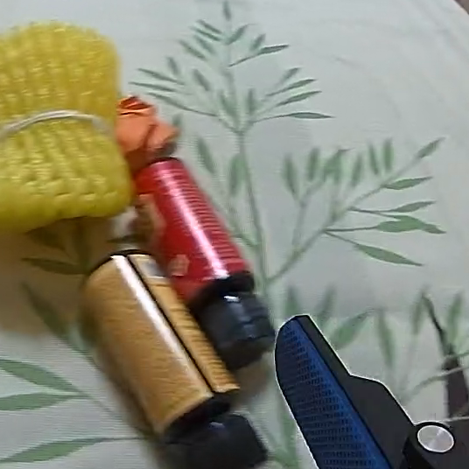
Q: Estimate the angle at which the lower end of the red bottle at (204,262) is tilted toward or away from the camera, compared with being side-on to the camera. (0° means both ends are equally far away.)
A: toward by 26 degrees
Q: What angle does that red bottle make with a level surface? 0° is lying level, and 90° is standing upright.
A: 6 degrees
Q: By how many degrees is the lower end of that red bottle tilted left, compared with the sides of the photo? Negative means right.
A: -29
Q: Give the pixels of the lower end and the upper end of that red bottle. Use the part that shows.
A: (256,360) and (150,165)
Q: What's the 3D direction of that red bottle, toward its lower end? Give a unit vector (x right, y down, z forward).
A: x=0.47, y=0.77, z=-0.43
